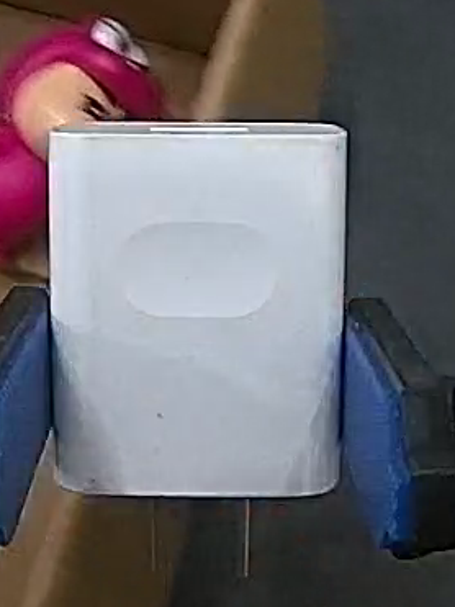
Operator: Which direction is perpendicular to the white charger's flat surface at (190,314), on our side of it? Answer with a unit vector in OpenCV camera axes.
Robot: [0.00, 0.13, -0.99]
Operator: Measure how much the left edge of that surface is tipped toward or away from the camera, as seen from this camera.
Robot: Away by 2 degrees
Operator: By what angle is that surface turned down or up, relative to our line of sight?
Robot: Down by 8 degrees
